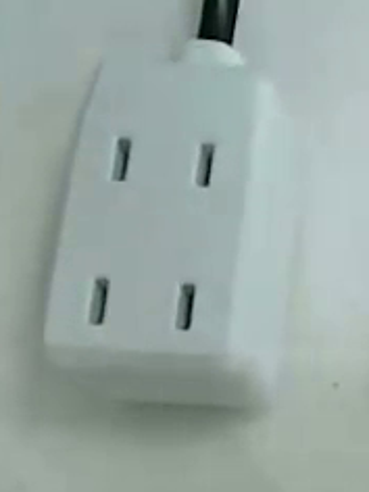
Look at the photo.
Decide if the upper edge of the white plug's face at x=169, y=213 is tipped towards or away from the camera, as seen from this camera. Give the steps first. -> Normal (right, down, forward): (-0.34, -0.38, -0.86)
Result: away
